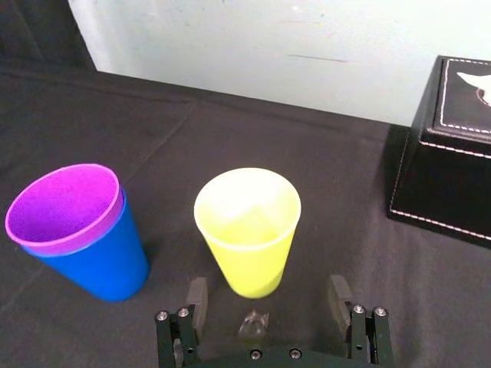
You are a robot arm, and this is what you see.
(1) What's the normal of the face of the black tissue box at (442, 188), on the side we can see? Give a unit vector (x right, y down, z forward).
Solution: (-0.44, 0.66, -0.60)
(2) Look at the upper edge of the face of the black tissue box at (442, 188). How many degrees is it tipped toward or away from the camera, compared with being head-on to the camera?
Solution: Toward the camera by 42 deg
